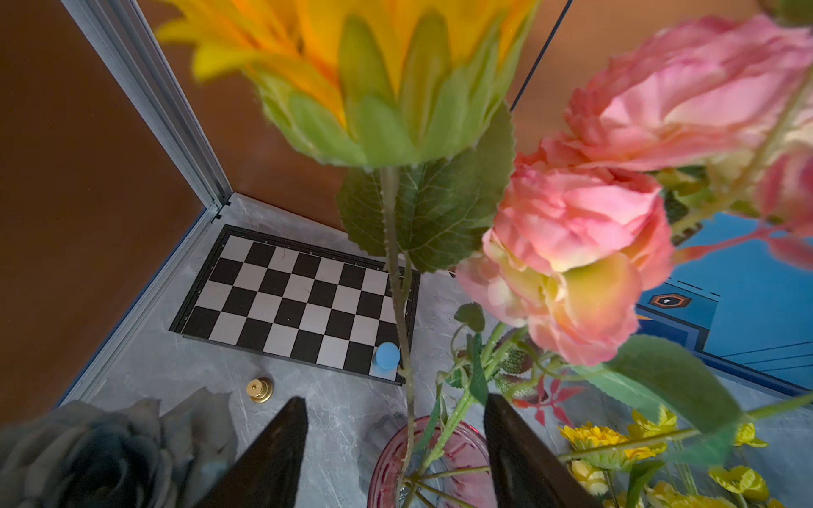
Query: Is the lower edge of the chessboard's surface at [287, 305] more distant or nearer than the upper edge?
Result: Nearer.
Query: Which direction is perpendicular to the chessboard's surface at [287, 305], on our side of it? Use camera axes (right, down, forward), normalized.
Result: [0.17, -0.46, -0.87]
